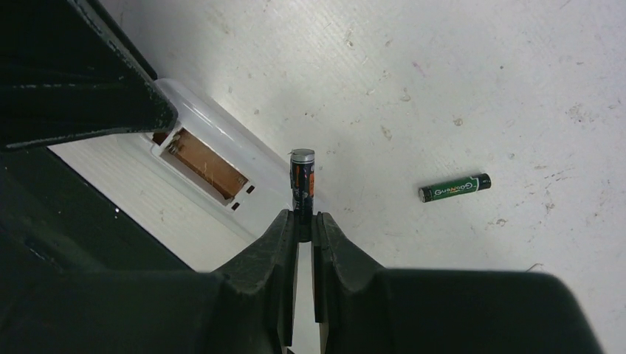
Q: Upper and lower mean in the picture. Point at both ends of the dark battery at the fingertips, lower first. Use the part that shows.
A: 303,226 and 301,149
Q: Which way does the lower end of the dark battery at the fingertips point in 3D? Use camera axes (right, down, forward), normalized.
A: x=0.01, y=0.94, z=0.35
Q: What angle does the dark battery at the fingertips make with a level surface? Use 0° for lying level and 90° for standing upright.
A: 4 degrees
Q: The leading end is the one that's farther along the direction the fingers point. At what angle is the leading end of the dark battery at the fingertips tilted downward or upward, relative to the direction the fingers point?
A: up by 61 degrees
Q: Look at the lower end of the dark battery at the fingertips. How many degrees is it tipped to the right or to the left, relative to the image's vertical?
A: right by 2 degrees
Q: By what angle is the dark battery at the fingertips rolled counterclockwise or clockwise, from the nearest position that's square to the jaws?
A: CCW by 1 degree
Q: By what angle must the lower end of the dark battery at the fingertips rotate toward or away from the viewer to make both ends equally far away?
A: turn it toward the viewer by 23 degrees
